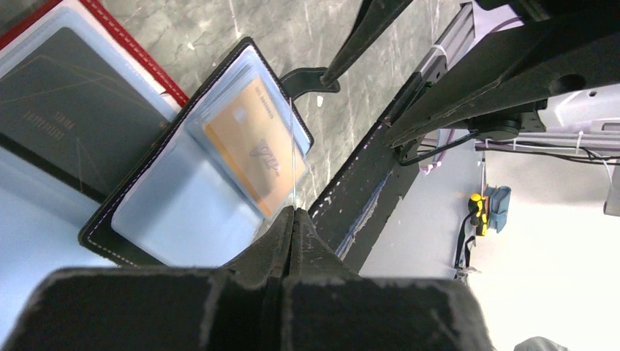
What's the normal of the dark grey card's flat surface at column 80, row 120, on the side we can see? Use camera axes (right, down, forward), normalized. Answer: x=0.78, y=0.13, z=-0.61
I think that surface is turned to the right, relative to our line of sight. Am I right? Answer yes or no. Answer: yes
